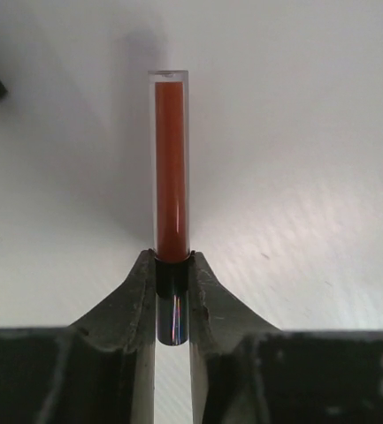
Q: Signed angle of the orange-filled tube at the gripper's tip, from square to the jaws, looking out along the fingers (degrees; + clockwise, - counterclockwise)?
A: 0
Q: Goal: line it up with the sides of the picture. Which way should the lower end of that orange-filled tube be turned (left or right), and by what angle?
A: Turn it left by 1°.
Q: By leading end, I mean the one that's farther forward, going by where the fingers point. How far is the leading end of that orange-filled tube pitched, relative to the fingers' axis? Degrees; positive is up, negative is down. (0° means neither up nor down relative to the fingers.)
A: 55
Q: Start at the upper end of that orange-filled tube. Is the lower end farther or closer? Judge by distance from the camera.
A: Farther.
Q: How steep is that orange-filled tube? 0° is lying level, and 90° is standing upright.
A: 8°.
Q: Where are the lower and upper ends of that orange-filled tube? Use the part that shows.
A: 172,262 and 170,71
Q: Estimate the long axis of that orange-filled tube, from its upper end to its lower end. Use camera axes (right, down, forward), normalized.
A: [0.00, 0.97, 0.26]
